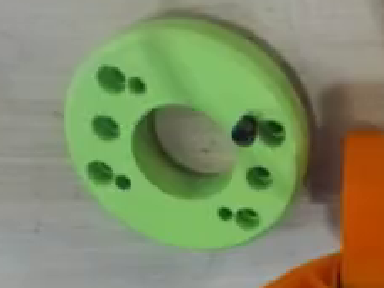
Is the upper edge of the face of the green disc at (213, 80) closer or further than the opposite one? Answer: closer
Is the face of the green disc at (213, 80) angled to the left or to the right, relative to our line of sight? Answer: left
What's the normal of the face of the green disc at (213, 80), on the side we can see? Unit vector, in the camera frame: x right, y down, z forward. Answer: [-0.28, 0.41, -0.87]
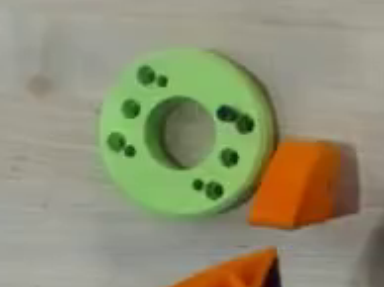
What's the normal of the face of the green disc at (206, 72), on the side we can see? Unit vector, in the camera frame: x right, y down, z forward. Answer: [-0.37, -0.05, -0.93]
